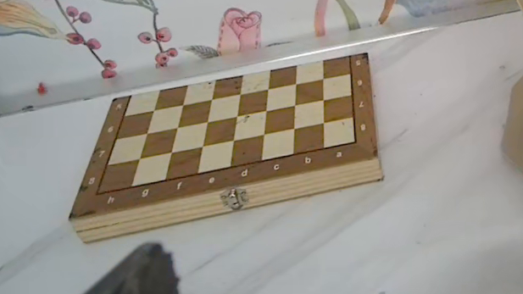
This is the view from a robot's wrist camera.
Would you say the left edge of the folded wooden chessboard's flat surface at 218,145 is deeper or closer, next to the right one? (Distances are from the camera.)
Deeper
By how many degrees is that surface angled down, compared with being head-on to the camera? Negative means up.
-40
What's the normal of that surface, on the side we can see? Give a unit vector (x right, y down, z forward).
(-0.25, -0.61, -0.75)
